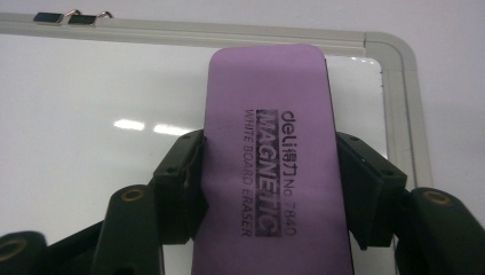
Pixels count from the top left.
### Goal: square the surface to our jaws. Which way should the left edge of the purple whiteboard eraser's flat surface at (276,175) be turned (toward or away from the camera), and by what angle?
Turn it toward the camera by 6°.

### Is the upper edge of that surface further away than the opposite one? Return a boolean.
True

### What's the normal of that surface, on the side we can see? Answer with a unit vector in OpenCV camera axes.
[-0.09, -0.31, -0.95]

